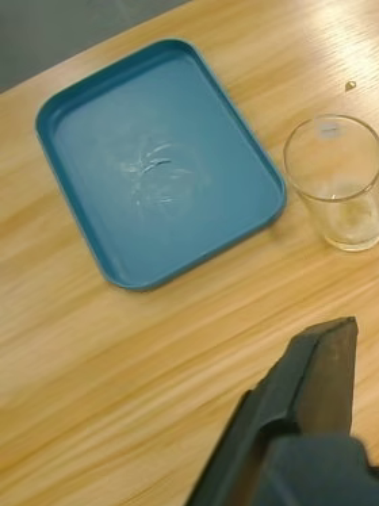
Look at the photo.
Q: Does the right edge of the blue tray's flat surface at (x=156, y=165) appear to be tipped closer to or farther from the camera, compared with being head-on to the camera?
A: Closer
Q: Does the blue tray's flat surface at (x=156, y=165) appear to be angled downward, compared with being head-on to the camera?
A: No
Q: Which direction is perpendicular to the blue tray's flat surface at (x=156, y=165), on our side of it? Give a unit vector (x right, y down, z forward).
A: [-0.47, -0.41, -0.78]
